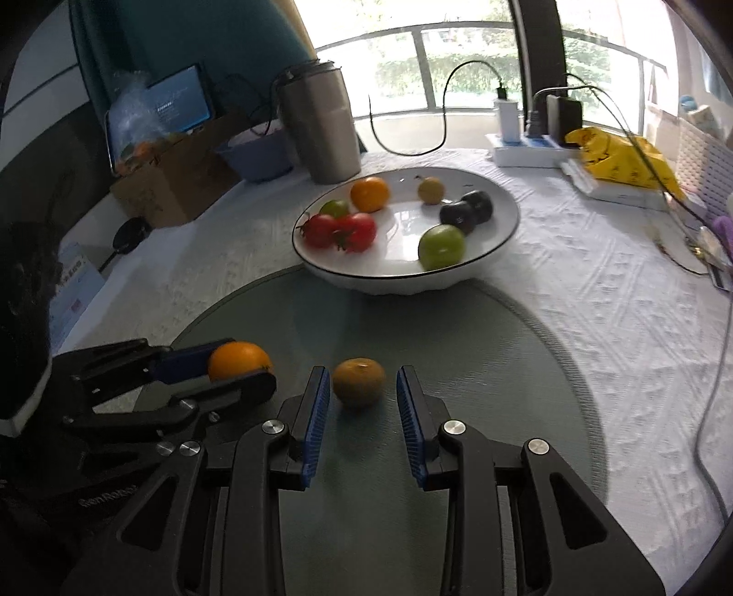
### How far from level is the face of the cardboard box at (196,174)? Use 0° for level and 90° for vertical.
88°

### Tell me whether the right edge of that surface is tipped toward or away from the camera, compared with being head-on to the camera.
Away

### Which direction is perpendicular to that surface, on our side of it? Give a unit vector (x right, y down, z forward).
[0.93, 0.13, -0.34]

